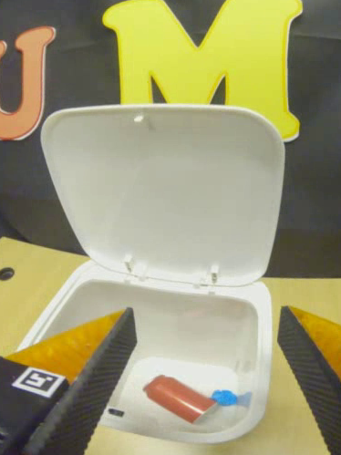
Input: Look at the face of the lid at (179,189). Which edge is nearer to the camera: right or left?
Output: The right edge
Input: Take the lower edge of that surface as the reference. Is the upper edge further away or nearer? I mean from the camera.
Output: Nearer
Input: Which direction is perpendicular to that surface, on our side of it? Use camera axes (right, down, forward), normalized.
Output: x=-0.25, y=0.64, z=-0.73
